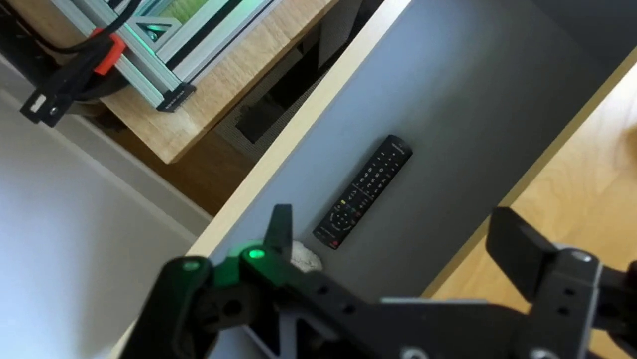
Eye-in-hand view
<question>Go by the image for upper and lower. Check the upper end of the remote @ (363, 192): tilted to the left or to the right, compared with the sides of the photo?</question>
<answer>right</answer>
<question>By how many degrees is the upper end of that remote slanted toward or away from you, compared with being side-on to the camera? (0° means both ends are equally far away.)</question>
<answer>toward by 3 degrees</answer>
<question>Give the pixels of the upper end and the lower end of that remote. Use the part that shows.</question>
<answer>(403, 140) and (324, 244)</answer>
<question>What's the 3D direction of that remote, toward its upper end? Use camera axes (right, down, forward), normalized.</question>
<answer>(0.60, -0.80, -0.09)</answer>
